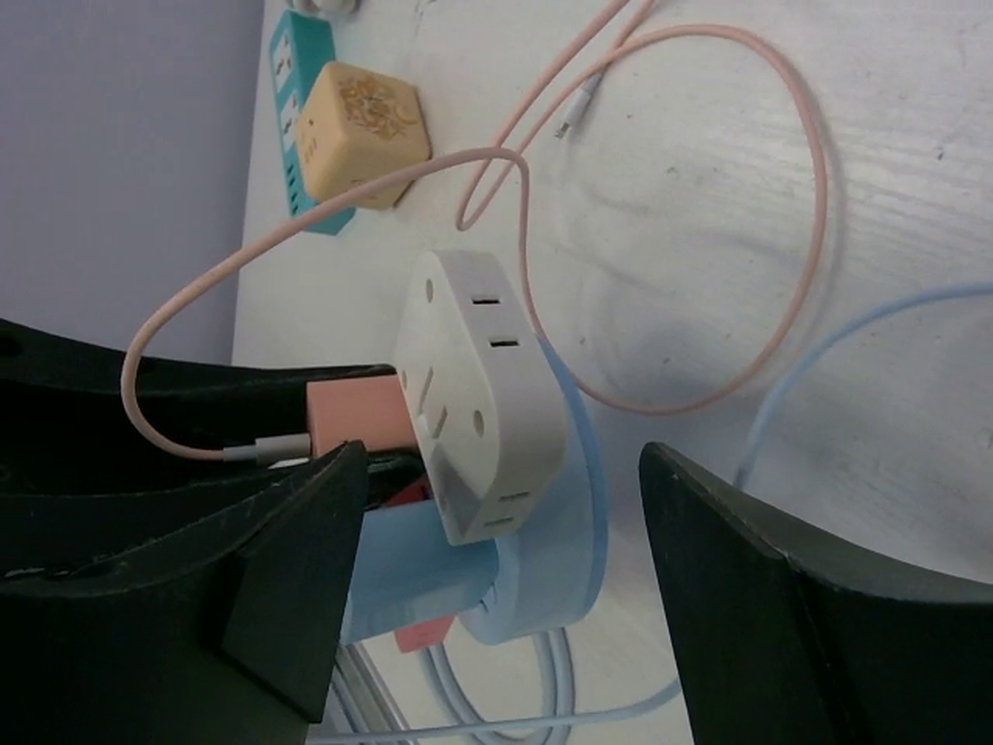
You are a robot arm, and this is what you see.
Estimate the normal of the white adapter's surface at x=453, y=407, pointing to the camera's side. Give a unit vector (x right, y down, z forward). [-0.91, 0.09, -0.41]
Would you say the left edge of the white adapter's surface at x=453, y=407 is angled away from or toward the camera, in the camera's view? away
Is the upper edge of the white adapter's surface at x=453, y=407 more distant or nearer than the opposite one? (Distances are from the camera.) nearer
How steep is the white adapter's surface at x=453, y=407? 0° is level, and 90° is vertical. 14°
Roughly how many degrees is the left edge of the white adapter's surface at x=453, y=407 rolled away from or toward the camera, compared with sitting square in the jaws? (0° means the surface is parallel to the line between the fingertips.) 64° away
